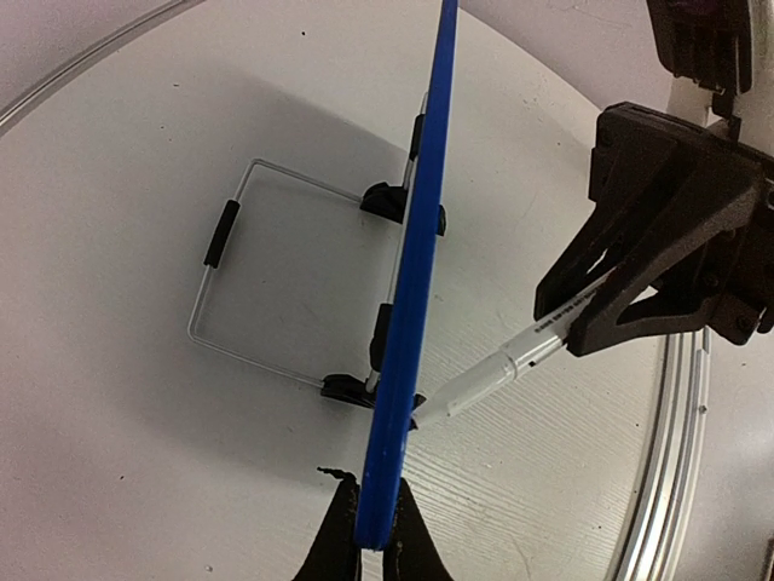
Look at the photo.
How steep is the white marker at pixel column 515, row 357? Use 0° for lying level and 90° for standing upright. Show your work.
Ends: right column 608, row 282; left column 417, row 426
Axis, left to right (right, down, forward): (0.84, -0.51, 0.18)
Up: (0.33, -0.37, -0.87)
Result: 18 deg
